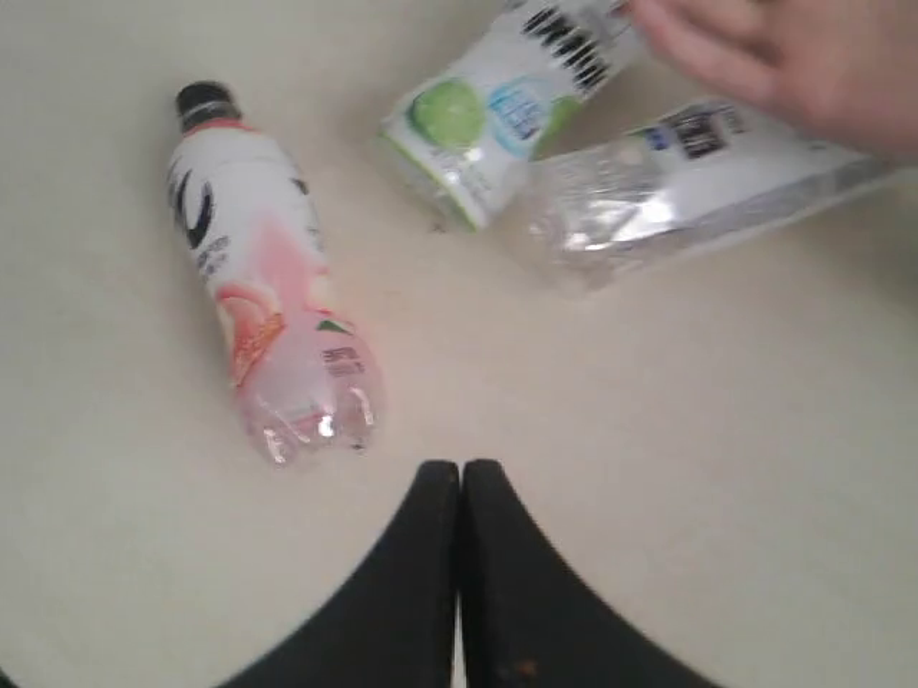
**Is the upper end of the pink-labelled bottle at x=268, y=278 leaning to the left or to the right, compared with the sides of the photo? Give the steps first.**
Ends: upper x=202, y=81; lower x=328, y=460
Result: left

